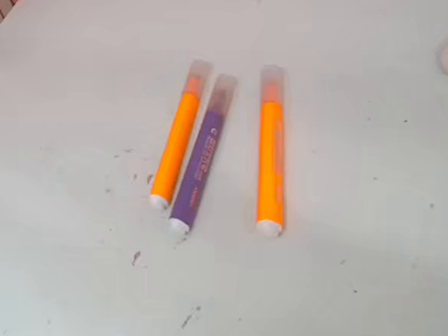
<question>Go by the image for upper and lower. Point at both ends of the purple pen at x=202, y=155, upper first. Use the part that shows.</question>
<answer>x=227, y=75 and x=177, y=233</answer>
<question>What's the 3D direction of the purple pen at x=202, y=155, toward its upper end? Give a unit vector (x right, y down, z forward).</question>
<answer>x=0.24, y=-0.80, z=0.55</answer>
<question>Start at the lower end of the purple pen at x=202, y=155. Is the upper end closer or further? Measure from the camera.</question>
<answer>Further.</answer>
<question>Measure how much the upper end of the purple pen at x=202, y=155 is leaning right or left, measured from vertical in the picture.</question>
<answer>18 degrees right.</answer>
